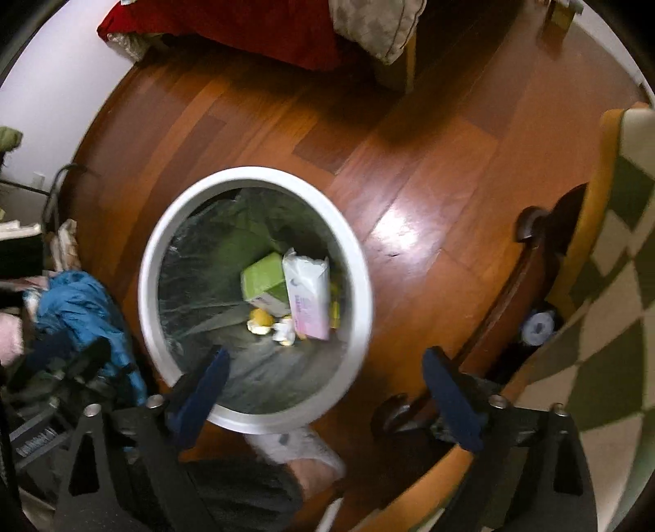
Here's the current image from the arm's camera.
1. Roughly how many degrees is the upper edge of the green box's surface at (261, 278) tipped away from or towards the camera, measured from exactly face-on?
18° away
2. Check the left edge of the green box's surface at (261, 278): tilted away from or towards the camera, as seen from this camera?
away
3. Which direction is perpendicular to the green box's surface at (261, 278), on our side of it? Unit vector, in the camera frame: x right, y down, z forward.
(-0.31, -0.31, -0.90)
